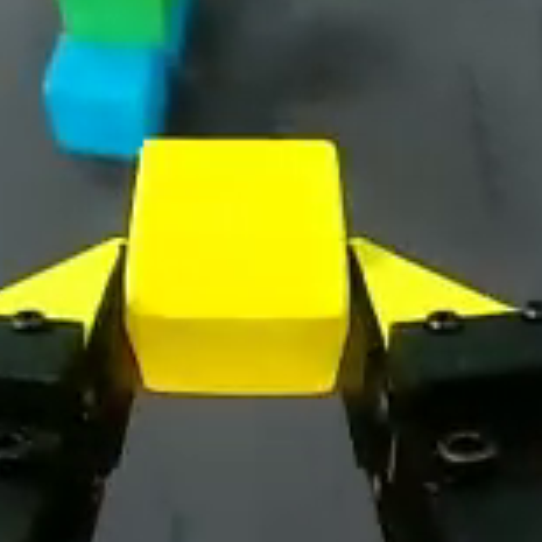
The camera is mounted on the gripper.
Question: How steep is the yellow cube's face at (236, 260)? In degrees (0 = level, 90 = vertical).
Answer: 12 deg

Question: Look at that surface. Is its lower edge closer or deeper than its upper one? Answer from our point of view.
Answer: Closer

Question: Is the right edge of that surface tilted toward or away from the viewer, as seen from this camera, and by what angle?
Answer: Away by 4 deg

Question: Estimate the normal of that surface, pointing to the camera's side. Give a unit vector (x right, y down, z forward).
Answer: [0.08, -0.57, -0.82]

